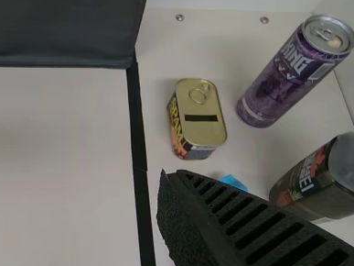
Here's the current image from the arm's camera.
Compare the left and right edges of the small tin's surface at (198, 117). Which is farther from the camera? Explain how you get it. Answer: Normal (right, down, forward): x=0.28, y=-0.49, z=-0.83
Result: right
